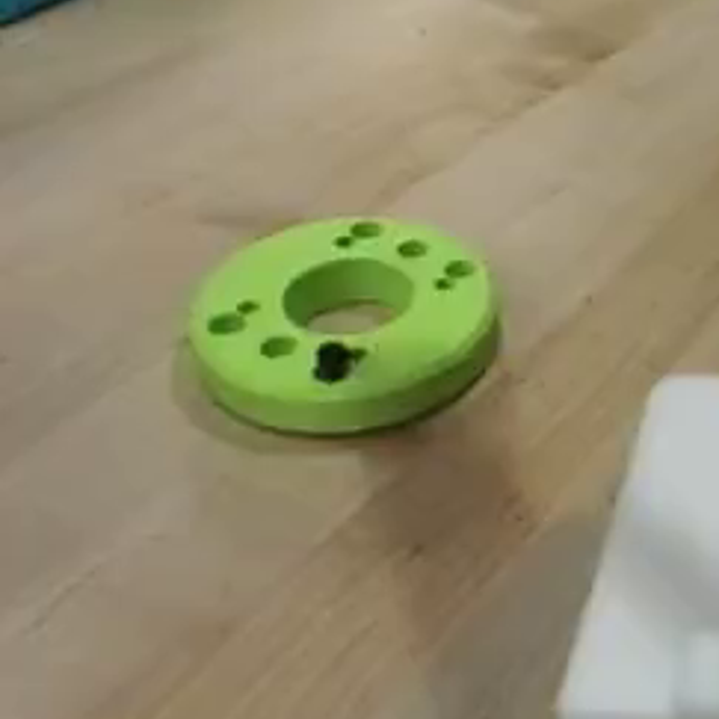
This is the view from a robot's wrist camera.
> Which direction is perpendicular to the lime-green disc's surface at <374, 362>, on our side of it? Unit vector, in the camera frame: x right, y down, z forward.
(-0.12, -0.71, -0.70)
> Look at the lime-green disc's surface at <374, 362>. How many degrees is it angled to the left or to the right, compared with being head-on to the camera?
10° to the left
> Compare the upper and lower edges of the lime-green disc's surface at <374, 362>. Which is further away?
the upper edge
